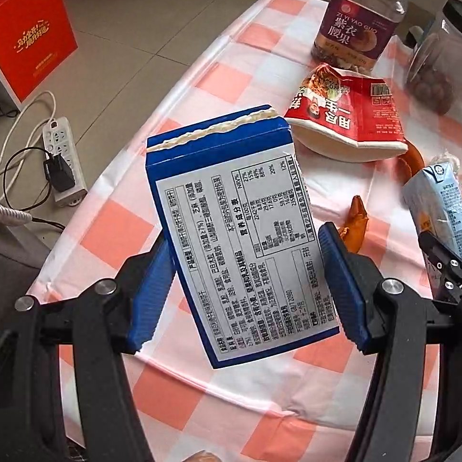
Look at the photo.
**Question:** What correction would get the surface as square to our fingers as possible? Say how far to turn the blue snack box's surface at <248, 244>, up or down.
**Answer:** Turn it 22 deg down

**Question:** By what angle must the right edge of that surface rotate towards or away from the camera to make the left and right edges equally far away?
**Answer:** Turn it 4 deg towards the camera

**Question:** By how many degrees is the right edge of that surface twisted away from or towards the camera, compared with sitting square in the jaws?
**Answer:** 3 deg away from the camera

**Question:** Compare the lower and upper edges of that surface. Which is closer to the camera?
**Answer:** The upper edge

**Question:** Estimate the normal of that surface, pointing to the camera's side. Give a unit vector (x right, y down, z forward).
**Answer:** (0.00, 0.14, -0.99)

